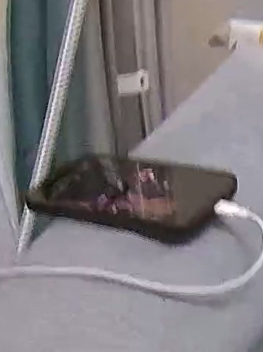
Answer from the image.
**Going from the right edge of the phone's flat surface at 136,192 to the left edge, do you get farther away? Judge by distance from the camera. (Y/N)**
Y

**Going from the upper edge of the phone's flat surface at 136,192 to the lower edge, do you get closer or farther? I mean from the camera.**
Closer

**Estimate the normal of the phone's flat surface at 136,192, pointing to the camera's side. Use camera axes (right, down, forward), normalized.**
[-0.17, -0.88, -0.45]

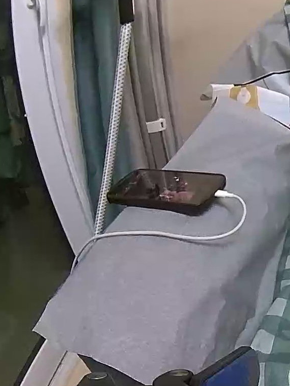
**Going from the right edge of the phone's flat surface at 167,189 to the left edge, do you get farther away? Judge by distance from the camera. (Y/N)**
Y

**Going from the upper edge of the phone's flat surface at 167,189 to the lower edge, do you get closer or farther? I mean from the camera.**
Closer

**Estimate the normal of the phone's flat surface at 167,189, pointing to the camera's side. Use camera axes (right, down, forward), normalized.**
[-0.26, -0.85, -0.45]

